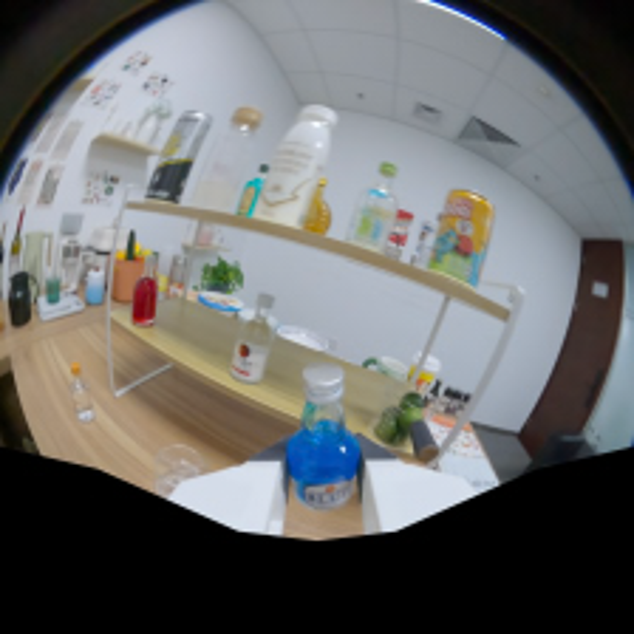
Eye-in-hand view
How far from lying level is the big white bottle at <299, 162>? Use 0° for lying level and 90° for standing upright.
86°

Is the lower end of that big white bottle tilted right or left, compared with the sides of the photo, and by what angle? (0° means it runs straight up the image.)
22° left

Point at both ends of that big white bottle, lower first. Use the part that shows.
<277, 222> and <323, 106>

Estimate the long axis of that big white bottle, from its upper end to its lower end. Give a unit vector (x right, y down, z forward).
x=-0.30, y=0.94, z=0.17

